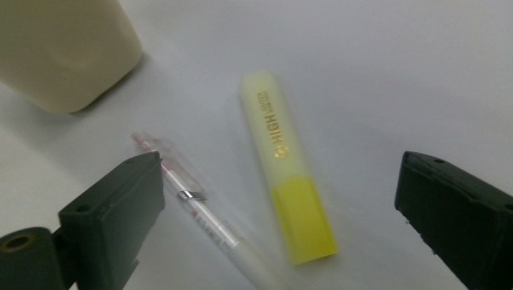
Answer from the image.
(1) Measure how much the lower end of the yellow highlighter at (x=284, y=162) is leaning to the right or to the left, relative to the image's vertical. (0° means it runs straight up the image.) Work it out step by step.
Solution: Ends: lower (x=318, y=258); upper (x=253, y=72)
Result: 19 deg right.
